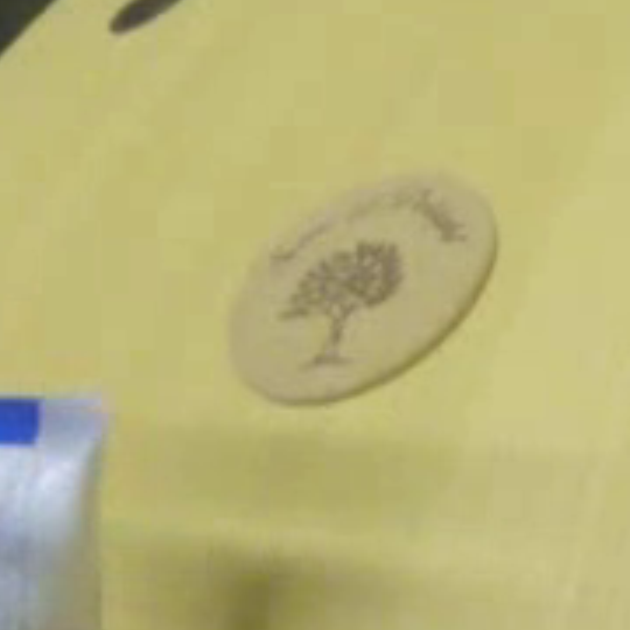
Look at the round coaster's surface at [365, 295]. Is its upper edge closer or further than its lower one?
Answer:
further
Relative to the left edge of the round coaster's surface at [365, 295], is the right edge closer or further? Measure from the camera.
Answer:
closer
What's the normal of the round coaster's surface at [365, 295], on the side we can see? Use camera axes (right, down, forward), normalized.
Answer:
(-0.49, -0.58, -0.65)
